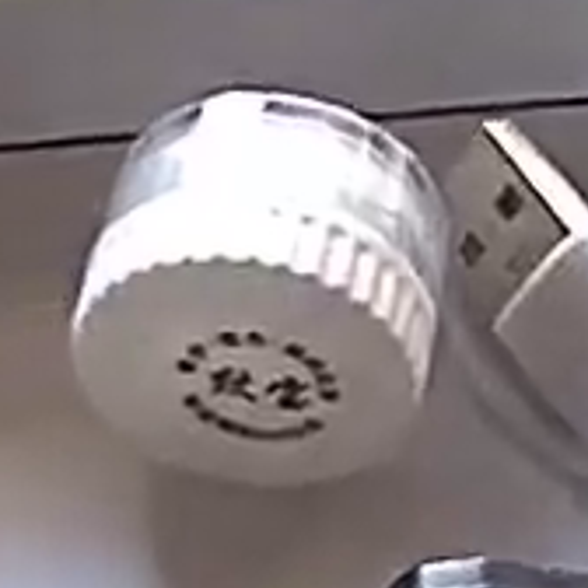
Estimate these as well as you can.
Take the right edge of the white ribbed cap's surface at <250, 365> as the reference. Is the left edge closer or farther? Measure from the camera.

farther

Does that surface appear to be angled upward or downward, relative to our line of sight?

down

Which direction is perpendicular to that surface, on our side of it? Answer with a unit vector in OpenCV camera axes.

[-0.13, 0.70, -0.71]

